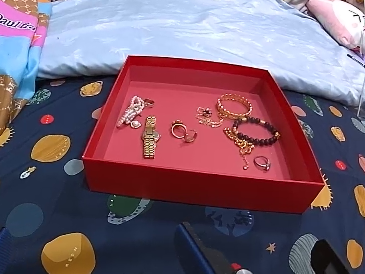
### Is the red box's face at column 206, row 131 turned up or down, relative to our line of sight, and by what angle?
Up by 50 degrees.

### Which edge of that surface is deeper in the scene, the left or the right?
The right edge.

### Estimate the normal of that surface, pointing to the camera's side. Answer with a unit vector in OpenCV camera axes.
x=0.12, y=-0.74, z=-0.66

